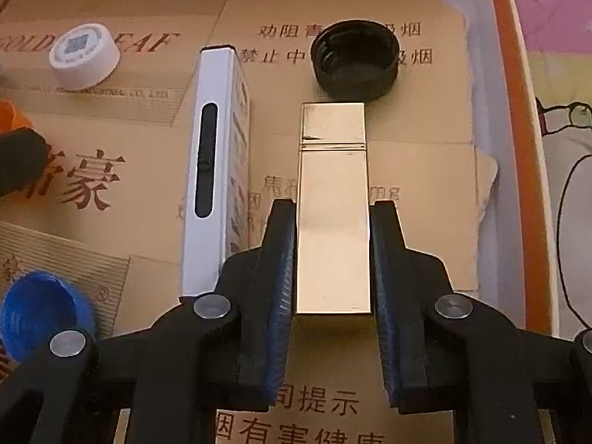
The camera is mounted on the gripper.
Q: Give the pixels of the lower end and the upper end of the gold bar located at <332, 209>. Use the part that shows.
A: <332, 314> and <333, 103>
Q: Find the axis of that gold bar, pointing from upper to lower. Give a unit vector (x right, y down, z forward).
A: x=-0.05, y=0.91, z=-0.42
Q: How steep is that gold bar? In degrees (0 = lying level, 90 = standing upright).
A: 0 deg.
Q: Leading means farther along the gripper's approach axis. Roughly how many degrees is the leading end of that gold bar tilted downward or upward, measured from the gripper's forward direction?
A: 35 deg upward.
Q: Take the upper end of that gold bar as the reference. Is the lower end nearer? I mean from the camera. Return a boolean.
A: True
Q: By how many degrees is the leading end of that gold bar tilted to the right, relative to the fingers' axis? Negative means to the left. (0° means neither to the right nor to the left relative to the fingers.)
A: 0
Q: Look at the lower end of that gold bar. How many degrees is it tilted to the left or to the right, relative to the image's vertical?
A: 0 deg.
